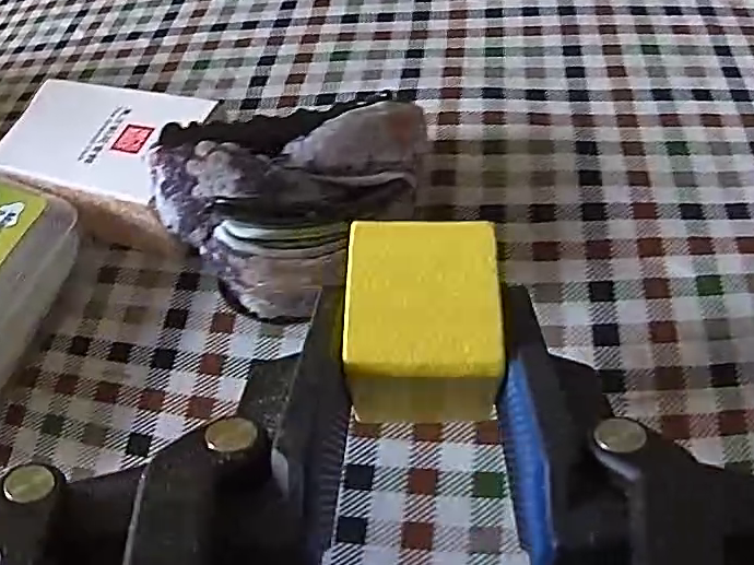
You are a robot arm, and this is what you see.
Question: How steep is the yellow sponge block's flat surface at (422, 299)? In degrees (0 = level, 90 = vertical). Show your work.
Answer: Normal (right, down, forward): (-0.07, -0.47, -0.88)
Up: (-0.16, -0.55, -0.82)
Result: 8 degrees

